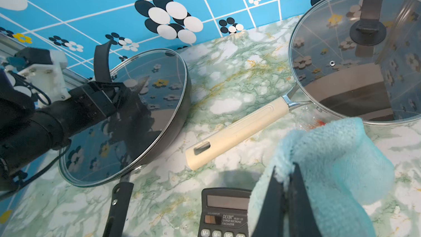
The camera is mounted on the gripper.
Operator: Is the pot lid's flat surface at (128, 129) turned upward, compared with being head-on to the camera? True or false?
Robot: true
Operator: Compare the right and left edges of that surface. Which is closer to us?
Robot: right
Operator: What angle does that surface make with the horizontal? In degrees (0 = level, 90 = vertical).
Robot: 1°
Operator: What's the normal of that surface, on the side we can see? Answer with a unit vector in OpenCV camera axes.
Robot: x=-0.51, y=-0.41, z=-0.76
